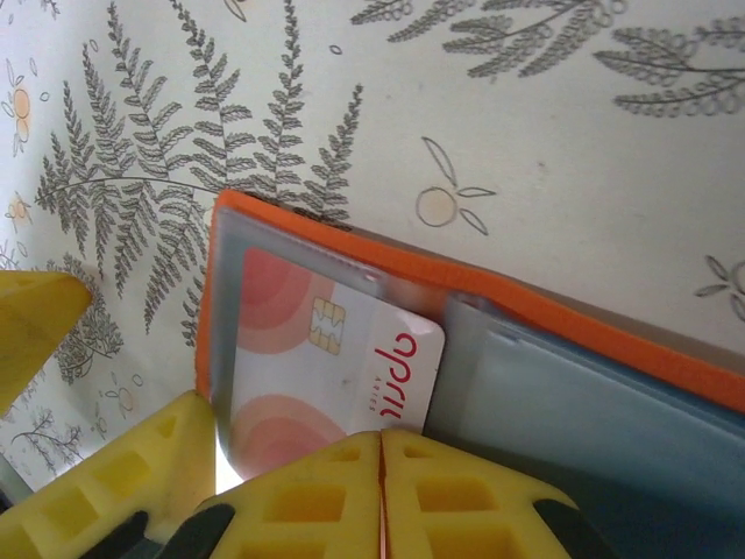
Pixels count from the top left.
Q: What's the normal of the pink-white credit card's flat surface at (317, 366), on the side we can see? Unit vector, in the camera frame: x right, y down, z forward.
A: (-0.54, 0.18, -0.82)
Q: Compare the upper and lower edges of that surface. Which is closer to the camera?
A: the upper edge
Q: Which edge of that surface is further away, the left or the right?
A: the left edge
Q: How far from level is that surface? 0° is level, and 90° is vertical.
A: 1°
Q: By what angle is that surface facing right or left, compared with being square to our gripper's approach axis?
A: left by 33°
